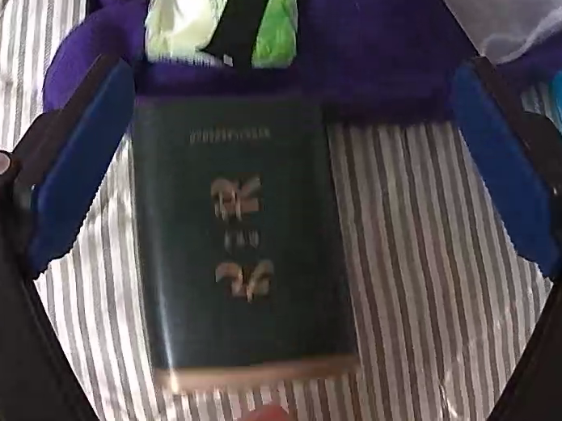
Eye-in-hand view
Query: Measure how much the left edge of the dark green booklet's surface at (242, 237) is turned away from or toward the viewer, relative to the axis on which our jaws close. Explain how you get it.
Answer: Normal (right, down, forward): (0.12, -0.01, -0.99)
Line between the fingertips: (1.00, 0.01, -0.01)
Result: Toward by 8 deg.
